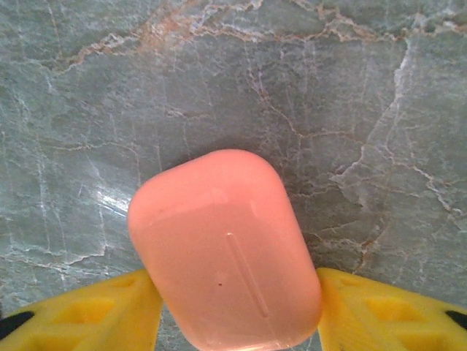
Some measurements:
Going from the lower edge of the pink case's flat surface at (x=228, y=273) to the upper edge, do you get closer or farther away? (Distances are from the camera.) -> closer
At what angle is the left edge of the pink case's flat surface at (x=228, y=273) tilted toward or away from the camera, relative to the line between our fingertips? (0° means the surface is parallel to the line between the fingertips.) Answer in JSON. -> {"direction": "away", "degrees": 5}
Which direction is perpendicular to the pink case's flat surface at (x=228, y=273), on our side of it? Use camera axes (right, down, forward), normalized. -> [-0.09, 0.31, -0.95]
